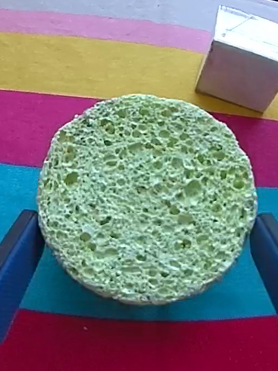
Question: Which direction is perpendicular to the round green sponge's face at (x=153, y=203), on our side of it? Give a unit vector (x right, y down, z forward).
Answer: (0.05, -0.33, -0.94)

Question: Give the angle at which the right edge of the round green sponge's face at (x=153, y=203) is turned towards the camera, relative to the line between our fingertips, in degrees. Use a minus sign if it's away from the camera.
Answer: -3

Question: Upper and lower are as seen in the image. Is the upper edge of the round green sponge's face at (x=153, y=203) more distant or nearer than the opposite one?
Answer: more distant

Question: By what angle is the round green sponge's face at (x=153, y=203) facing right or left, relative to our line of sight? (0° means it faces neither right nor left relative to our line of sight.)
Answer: 5° right

